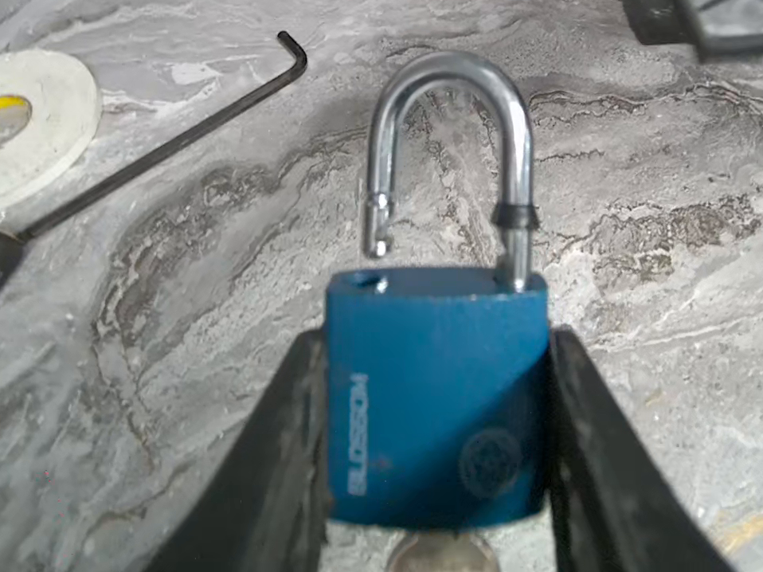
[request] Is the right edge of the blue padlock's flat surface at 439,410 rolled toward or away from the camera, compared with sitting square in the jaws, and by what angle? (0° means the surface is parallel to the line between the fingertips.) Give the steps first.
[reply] Normal (right, down, forward): [-0.03, 0.23, -0.97]
Line between the fingertips: [1.00, 0.01, -0.10]
Result: away from the camera by 4 degrees
